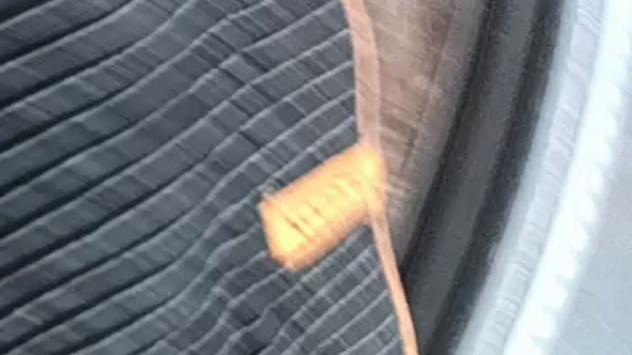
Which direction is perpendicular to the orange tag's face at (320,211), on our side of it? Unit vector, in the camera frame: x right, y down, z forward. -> (0.75, 0.14, -0.64)
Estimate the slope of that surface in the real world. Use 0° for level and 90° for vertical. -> 3°
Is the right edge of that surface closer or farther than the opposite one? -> farther
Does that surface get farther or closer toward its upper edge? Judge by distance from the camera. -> closer
